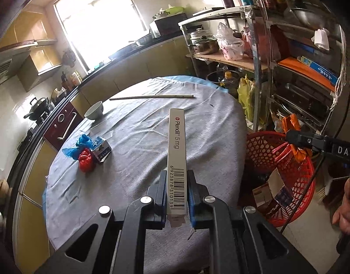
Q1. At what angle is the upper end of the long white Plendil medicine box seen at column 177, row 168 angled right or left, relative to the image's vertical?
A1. 1° right.

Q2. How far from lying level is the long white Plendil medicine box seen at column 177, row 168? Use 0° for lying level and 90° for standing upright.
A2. 9°.

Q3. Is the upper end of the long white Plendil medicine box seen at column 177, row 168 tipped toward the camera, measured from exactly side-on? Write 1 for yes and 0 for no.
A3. 0

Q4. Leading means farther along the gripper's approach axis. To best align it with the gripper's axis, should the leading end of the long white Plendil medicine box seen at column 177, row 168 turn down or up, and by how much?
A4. Turn it 42° down.

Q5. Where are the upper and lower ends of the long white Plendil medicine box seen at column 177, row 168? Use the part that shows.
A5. column 177, row 108 and column 176, row 227

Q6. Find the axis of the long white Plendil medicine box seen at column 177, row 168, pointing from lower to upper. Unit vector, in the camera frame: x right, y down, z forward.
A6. [0.02, -0.83, 0.56]

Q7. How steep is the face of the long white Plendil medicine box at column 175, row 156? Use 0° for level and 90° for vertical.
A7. 28°.

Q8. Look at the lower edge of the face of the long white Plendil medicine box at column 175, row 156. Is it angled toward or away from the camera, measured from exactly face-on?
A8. Toward the camera.

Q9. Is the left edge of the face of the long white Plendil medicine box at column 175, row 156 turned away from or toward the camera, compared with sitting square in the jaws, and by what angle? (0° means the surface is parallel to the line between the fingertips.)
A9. 7° toward the camera.

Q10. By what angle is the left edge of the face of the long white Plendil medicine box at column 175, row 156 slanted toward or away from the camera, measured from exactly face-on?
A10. 9° toward the camera.

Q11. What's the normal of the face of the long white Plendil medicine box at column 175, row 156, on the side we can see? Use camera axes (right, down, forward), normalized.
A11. [0.13, -0.56, -0.82]

